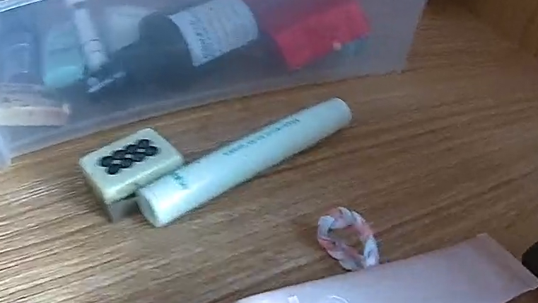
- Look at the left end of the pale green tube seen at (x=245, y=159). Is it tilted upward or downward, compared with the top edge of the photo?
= downward
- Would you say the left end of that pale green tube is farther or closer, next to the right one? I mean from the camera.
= closer
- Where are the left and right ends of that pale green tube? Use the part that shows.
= (x=142, y=214) and (x=349, y=108)
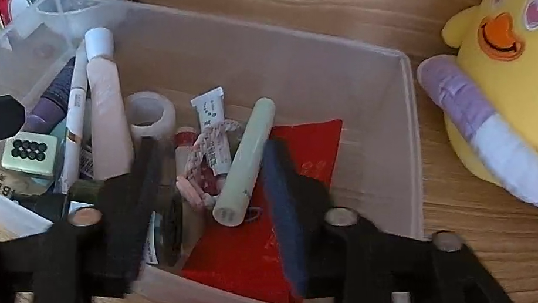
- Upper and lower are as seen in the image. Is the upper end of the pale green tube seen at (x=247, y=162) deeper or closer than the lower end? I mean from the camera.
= deeper
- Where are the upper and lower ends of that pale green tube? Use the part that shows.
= (x=267, y=98) and (x=225, y=226)
